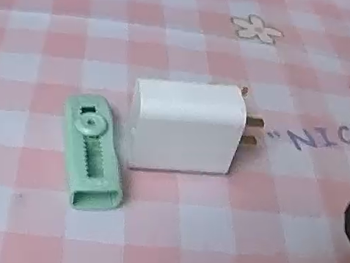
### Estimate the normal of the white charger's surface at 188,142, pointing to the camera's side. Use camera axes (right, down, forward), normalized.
[0.08, 0.67, -0.73]

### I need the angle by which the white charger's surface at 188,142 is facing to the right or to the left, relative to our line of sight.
Right by 8°

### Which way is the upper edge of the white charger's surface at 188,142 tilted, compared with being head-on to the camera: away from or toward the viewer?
Toward

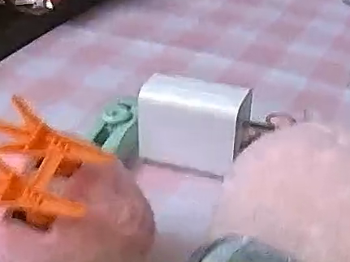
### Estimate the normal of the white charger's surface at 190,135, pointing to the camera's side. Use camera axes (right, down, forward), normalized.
[-0.39, 0.45, -0.80]

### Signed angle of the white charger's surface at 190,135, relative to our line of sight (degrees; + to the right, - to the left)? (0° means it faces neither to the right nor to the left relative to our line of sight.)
-25

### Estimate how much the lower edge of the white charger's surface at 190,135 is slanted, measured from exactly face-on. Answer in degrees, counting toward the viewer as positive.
-29

